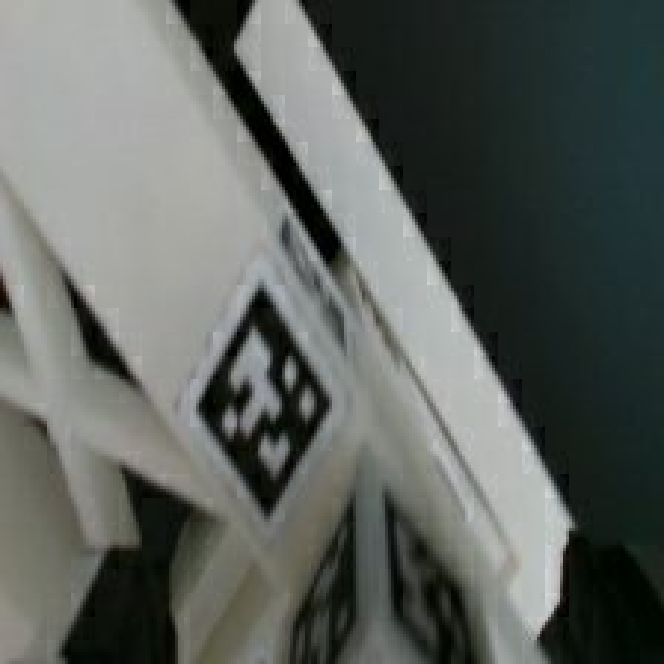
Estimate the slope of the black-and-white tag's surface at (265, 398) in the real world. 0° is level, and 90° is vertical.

2°

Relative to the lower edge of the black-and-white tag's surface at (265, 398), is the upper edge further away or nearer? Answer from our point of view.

nearer

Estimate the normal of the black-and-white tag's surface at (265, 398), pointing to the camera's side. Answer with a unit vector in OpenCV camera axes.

(0.04, 0.27, -0.96)

